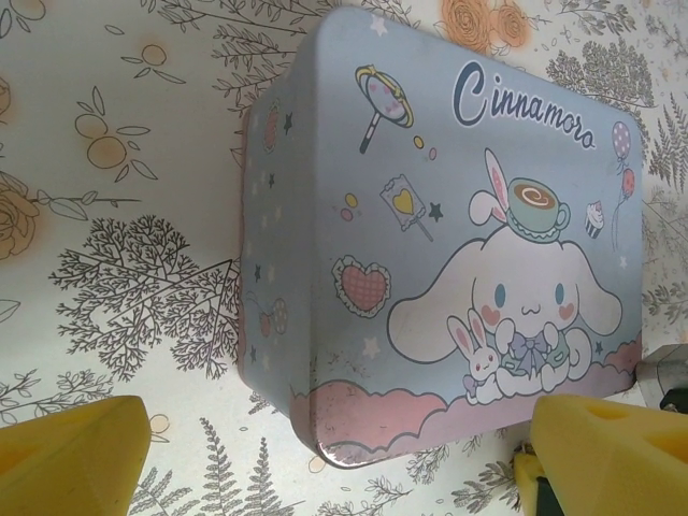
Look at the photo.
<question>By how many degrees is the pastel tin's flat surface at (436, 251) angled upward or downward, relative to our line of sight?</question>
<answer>Up by 2 degrees</answer>
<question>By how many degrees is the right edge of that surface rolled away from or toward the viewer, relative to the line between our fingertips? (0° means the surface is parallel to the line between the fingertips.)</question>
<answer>Away by 31 degrees</answer>
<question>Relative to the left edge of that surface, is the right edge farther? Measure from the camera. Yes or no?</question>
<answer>Yes</answer>
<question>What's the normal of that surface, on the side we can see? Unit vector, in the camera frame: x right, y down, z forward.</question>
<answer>[0.50, -0.01, -0.86]</answer>
